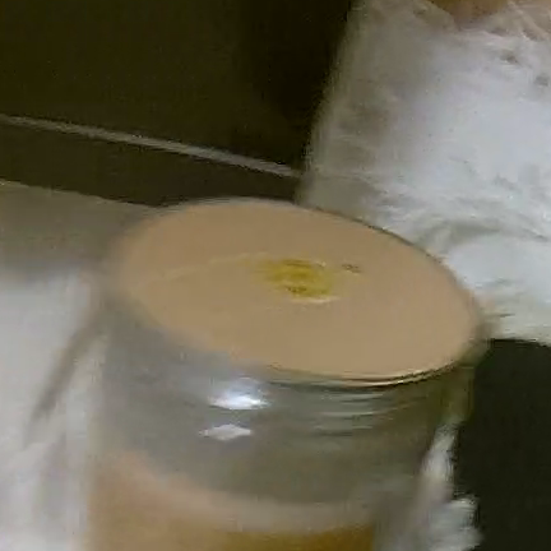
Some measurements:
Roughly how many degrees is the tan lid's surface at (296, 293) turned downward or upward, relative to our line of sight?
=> 60° up
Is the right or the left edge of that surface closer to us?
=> Left
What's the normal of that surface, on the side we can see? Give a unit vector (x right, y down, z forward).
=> (0.20, -0.86, -0.47)
